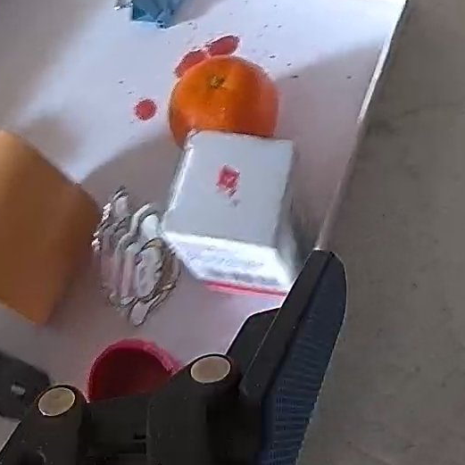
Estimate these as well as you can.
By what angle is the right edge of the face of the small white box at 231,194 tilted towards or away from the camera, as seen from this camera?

towards the camera by 13 deg

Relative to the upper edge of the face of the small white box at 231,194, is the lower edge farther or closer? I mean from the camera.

closer

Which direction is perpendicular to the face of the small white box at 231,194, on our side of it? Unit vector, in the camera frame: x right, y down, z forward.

(-0.21, -0.39, -0.90)

